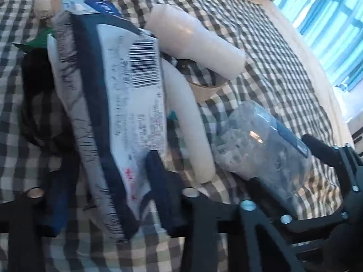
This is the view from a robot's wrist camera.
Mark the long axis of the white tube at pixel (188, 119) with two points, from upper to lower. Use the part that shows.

(163, 58) and (208, 181)

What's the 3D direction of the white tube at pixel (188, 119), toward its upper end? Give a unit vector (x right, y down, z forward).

x=-0.34, y=-0.93, z=-0.16

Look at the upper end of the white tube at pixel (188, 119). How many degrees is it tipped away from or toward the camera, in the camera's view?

6° toward

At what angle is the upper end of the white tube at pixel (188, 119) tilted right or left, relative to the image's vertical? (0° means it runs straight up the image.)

20° left

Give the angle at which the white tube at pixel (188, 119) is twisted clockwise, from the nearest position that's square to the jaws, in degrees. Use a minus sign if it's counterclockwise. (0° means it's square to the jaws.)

-22

